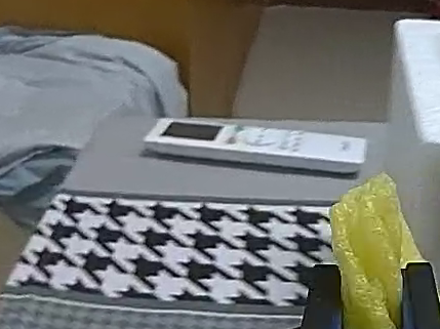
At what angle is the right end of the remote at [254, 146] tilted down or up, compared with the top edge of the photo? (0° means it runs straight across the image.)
Down by 7°
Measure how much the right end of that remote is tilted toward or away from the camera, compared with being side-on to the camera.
Toward the camera by 12°
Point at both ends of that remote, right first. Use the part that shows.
[366, 159] and [143, 132]
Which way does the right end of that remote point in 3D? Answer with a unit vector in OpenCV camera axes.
[0.96, 0.12, -0.25]
